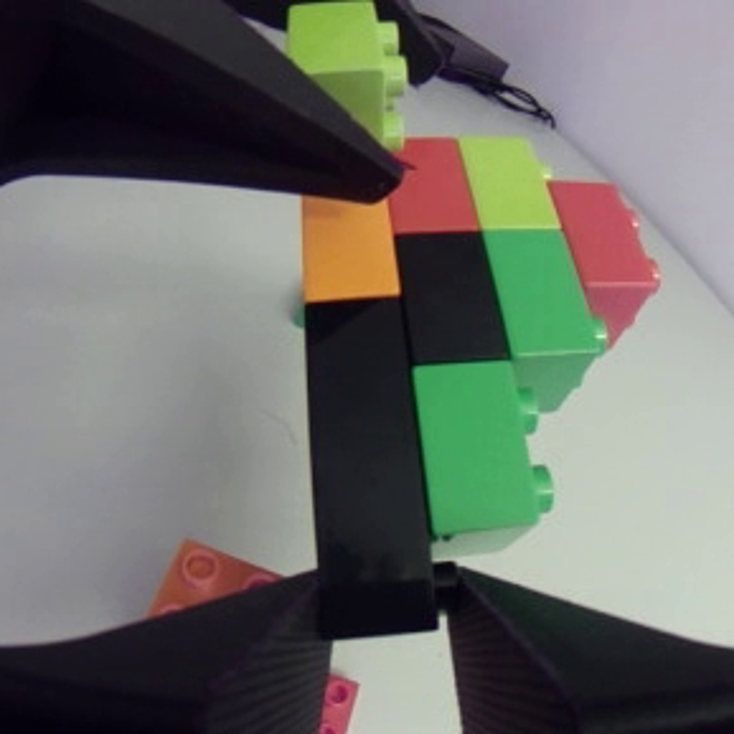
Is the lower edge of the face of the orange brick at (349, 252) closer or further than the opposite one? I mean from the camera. closer
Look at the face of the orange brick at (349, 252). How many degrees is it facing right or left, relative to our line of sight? left by 4°
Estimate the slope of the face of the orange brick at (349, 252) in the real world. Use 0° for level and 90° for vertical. 27°
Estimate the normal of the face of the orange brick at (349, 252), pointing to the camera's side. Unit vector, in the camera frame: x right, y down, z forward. [-0.03, -0.44, -0.90]
